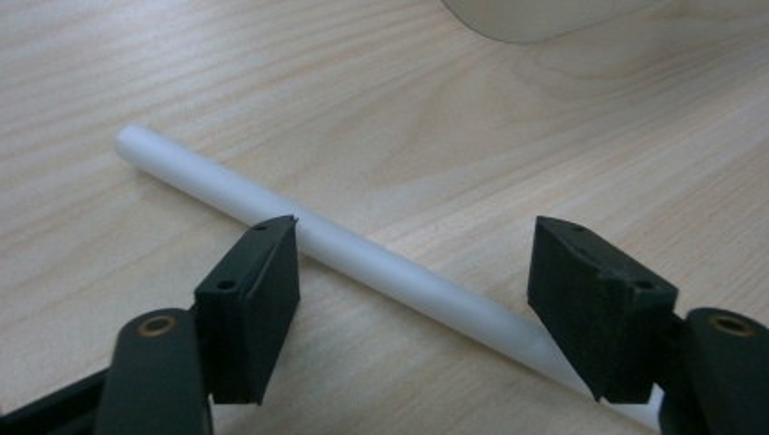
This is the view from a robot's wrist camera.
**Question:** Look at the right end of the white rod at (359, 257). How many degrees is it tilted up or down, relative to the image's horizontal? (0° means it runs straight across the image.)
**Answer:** 27° down

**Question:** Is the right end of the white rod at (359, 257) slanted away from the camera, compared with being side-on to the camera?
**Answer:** Nope

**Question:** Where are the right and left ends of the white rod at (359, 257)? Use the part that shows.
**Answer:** (598, 379) and (118, 133)

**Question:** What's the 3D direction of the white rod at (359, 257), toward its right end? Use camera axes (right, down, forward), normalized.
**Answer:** [0.89, 0.45, -0.09]

